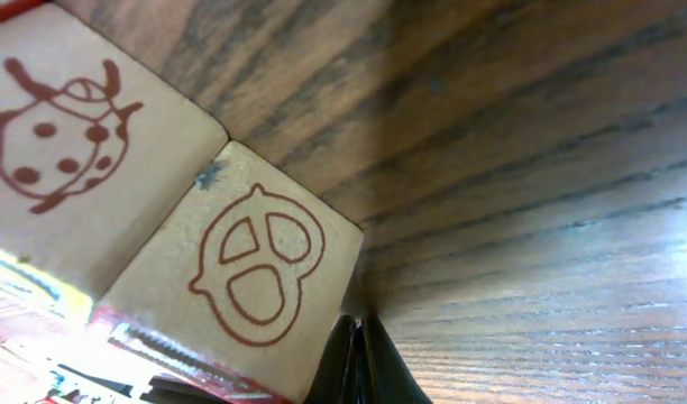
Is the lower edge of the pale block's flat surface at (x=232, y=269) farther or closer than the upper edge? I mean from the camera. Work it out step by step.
Normal (right, down, forward): x=0.57, y=-0.33, z=-0.75
Result: Closer.

